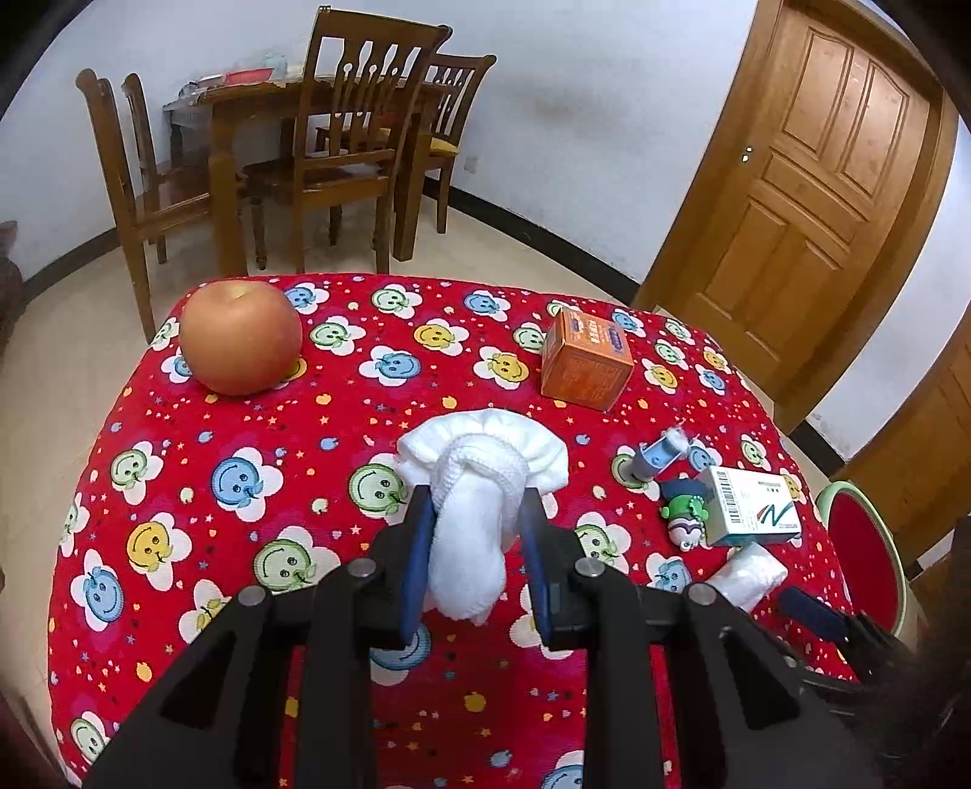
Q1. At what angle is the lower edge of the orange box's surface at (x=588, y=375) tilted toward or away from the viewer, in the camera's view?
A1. Away by 39°

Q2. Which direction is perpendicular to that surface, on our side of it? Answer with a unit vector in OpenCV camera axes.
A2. [-0.11, 0.67, -0.74]

